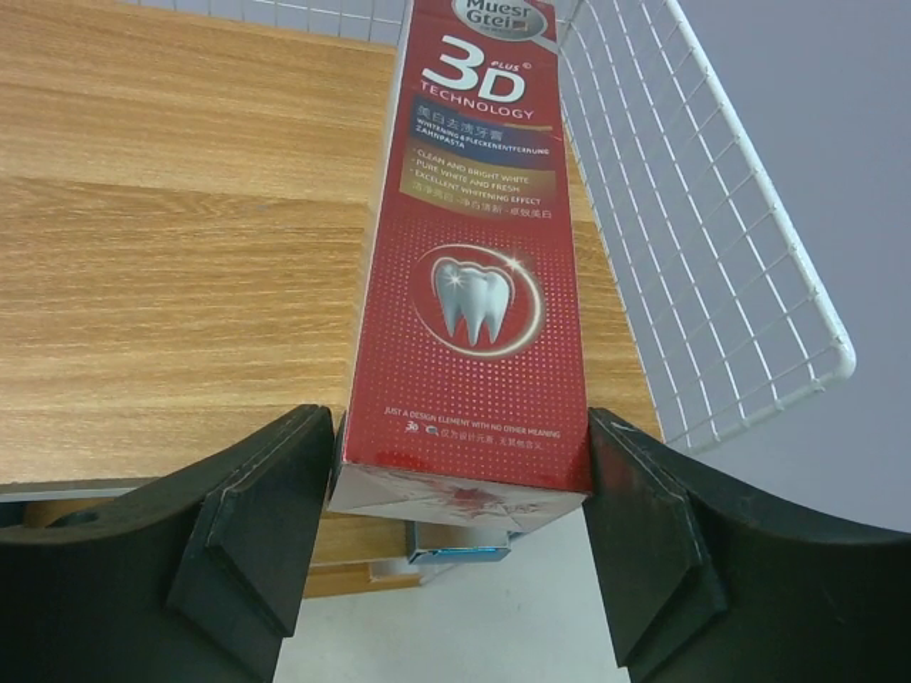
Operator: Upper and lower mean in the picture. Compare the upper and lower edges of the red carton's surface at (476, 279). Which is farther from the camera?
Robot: The upper edge.
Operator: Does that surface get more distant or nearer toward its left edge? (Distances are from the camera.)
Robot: Nearer.
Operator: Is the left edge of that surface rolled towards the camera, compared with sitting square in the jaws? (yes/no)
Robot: Yes.
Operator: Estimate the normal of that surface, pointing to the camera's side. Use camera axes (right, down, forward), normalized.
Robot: x=0.21, y=-0.44, z=-0.88
